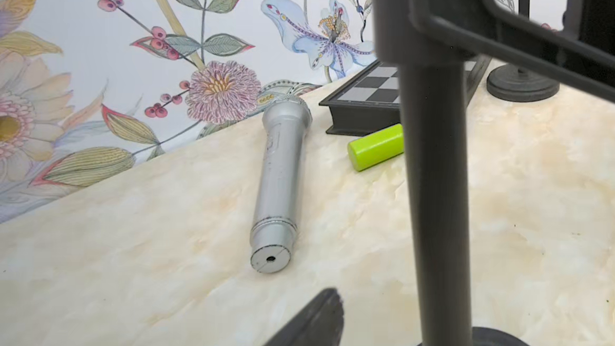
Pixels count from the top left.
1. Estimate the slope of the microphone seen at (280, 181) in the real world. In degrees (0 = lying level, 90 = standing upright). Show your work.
Ends: upper (289, 96); lower (270, 273)
Axis, lower to upper (right, down, forward): (-0.01, -0.59, 0.81)
Up: (-0.26, -0.82, -0.51)
Result: 4°
